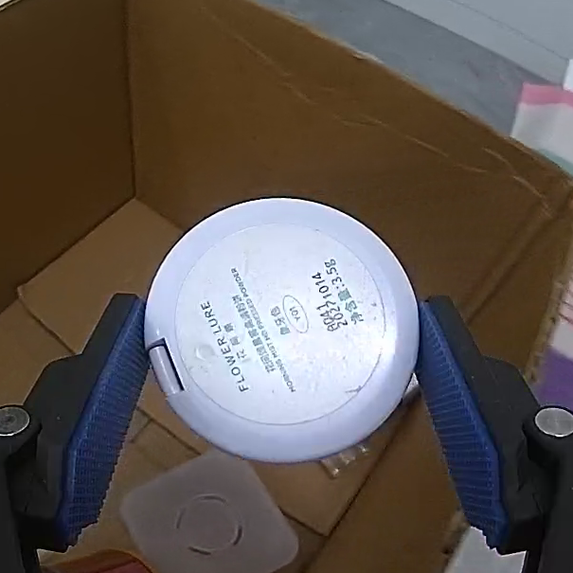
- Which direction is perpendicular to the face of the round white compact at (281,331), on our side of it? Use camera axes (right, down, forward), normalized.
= x=0.02, y=-0.27, z=-0.96
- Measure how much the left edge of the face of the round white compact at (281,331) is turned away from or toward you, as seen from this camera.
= Toward me by 1°.
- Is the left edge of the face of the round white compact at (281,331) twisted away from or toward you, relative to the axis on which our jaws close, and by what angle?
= 0°.
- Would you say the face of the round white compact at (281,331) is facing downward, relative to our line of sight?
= No.
